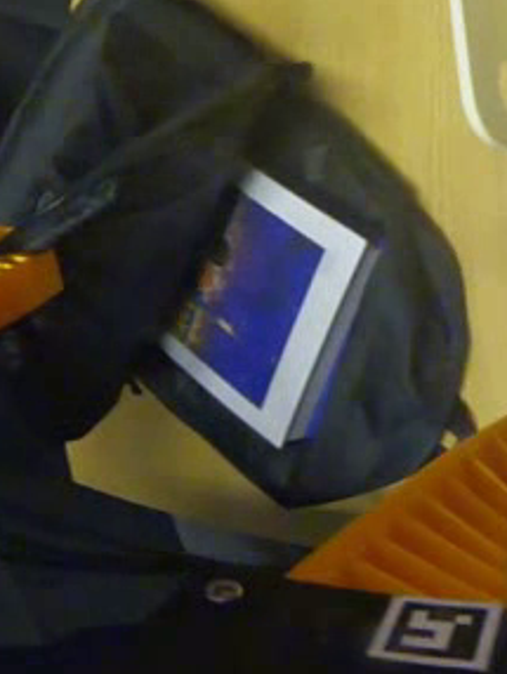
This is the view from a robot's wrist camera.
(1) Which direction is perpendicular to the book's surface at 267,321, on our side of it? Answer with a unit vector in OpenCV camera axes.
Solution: x=-0.69, y=0.20, z=-0.69
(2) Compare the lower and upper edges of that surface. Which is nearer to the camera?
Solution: The upper edge.
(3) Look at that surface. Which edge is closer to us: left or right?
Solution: The right edge.
